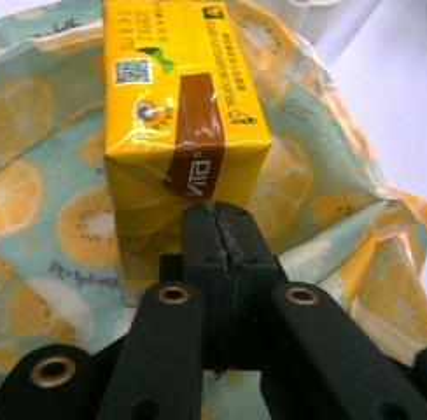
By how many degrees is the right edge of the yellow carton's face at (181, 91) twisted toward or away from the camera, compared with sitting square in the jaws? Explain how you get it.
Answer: Normal (right, down, forward): [0.16, -0.51, -0.85]
Line between the fingertips: [1.00, 0.00, 0.09]
Result: away by 5°
